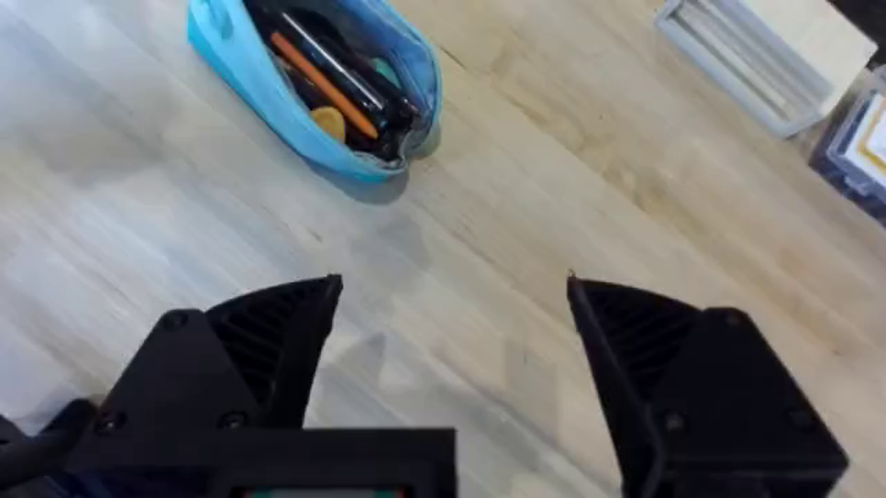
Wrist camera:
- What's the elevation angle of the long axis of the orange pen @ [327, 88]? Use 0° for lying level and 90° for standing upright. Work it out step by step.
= Ends: left [272, 33]; right [377, 137]
Axis, right to left (right, down, forward): (-0.71, -0.70, -0.09)
Up: (0.15, -0.18, -0.97)
Result: 6°.
